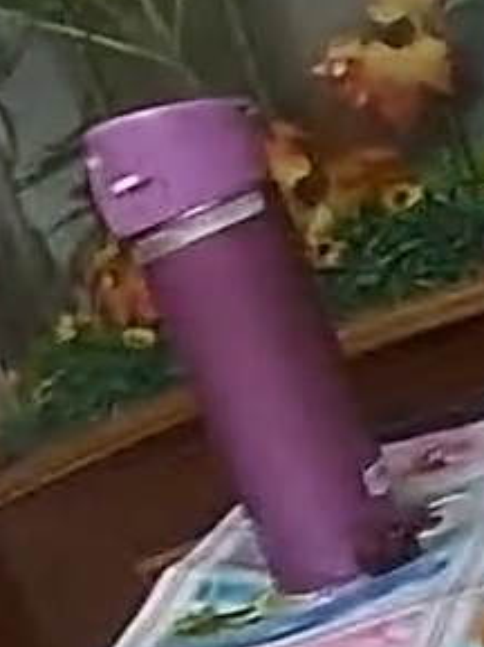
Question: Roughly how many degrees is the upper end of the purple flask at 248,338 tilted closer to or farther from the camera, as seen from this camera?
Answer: 6 degrees closer to the camera

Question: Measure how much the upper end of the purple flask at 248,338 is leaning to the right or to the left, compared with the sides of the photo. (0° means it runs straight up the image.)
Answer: 24 degrees to the left

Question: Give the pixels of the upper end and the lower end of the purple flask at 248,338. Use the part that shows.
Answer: 143,99 and 359,583

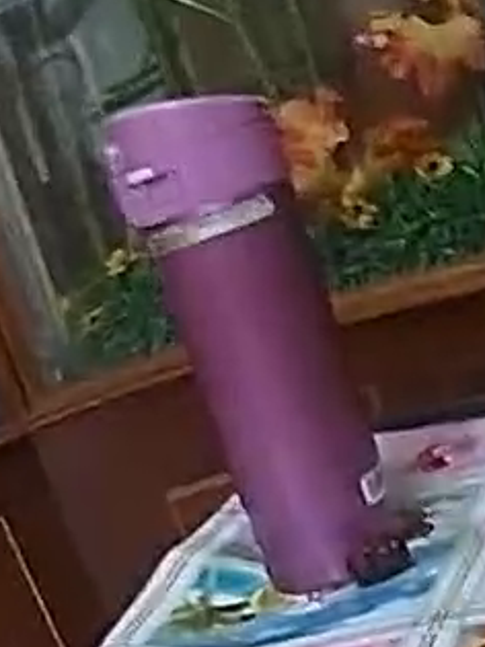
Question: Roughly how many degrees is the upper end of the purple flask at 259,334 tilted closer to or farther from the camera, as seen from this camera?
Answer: 9 degrees closer to the camera

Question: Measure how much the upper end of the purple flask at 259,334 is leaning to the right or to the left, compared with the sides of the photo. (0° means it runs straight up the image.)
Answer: 20 degrees to the left

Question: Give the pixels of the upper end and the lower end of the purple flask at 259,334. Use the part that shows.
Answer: 172,90 and 353,581

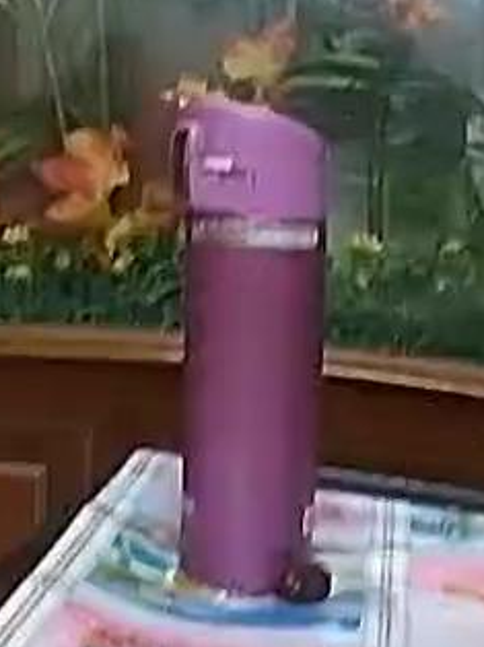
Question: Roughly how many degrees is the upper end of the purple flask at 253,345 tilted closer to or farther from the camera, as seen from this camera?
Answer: 9 degrees closer to the camera

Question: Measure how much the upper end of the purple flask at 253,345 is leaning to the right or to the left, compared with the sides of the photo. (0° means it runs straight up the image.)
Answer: 3 degrees to the right

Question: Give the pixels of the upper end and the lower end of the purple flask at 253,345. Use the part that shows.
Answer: 259,100 and 237,592

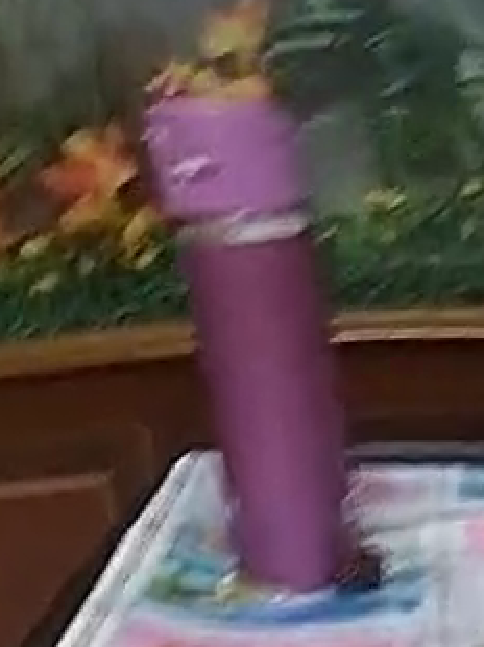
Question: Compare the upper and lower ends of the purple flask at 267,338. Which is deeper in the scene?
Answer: The lower end

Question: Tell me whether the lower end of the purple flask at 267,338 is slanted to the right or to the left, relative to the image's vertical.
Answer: To the right

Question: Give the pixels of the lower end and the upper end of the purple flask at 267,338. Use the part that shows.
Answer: 306,590 and 213,90

